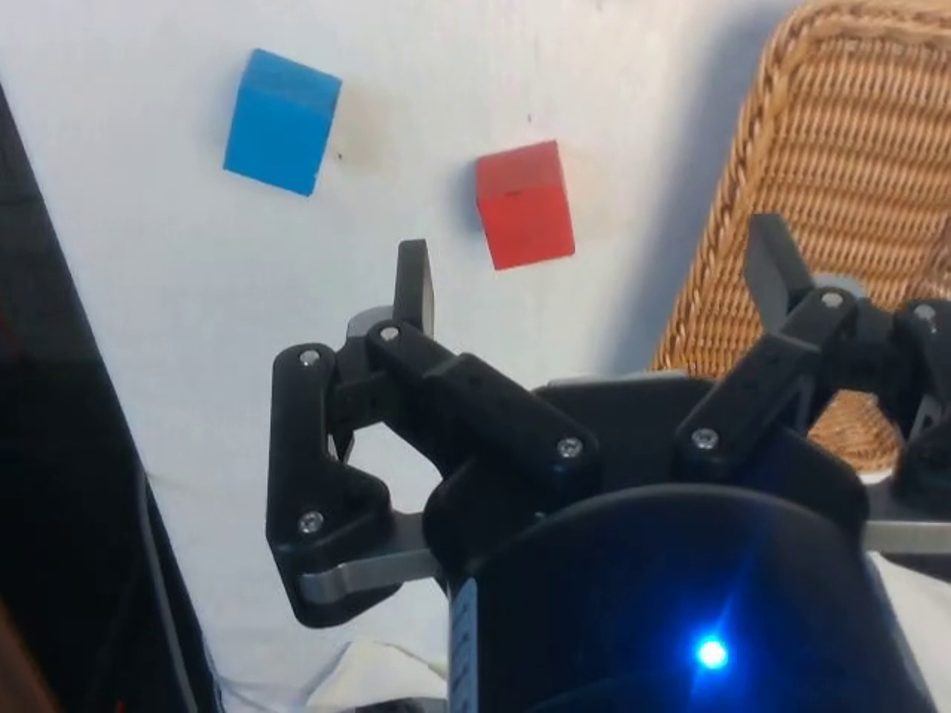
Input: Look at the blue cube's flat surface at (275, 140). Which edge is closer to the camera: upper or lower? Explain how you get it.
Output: Normal (right, down, forward): [0.00, 0.61, -0.79]
Result: upper
